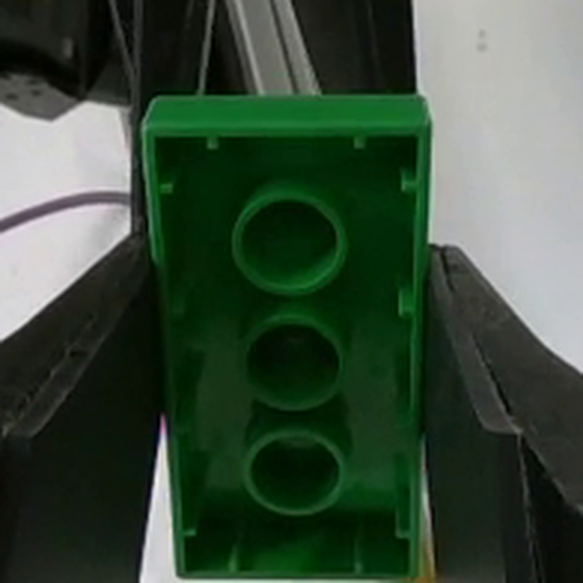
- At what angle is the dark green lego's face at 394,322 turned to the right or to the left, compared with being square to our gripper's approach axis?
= 1° left
